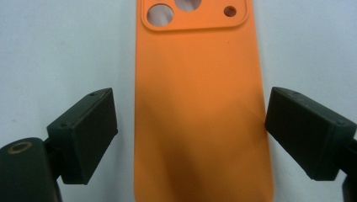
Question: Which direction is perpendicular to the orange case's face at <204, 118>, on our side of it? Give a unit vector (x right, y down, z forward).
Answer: [-0.07, -0.19, -0.98]

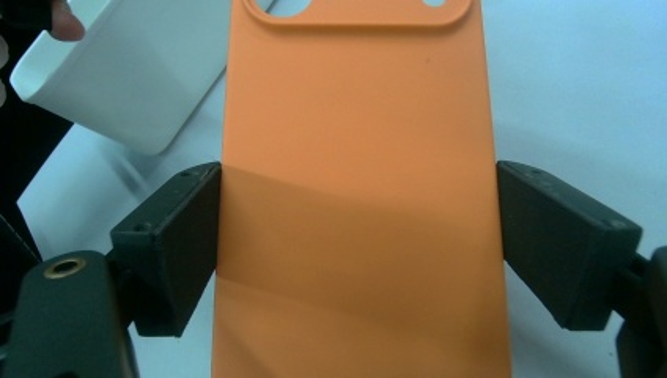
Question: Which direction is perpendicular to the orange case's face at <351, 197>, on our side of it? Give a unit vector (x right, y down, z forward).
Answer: [0.04, -0.06, -1.00]

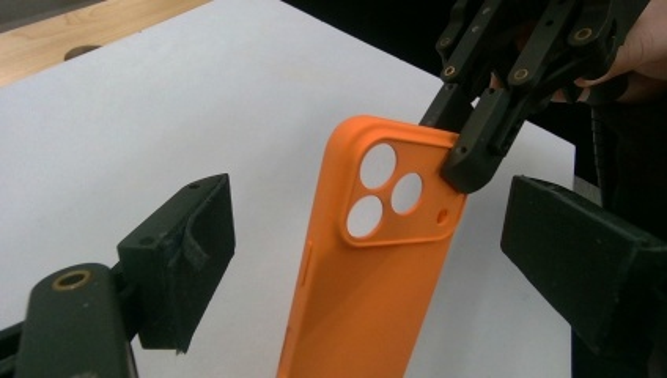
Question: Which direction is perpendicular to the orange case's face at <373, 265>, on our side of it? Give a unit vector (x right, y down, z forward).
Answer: [0.47, 0.34, -0.82]

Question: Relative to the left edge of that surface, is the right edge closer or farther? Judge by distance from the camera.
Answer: farther

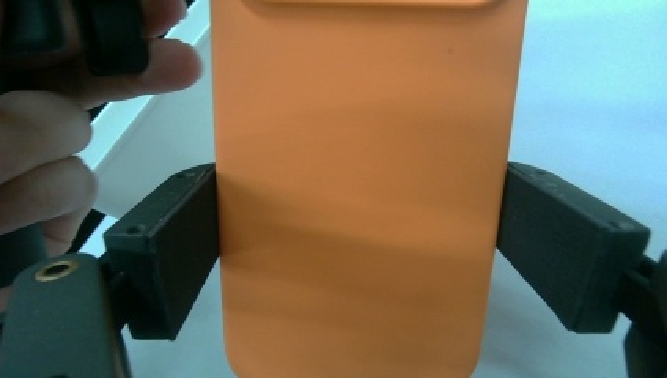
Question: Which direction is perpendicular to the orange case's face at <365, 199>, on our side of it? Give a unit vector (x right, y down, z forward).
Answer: [-0.04, 0.18, -0.98]

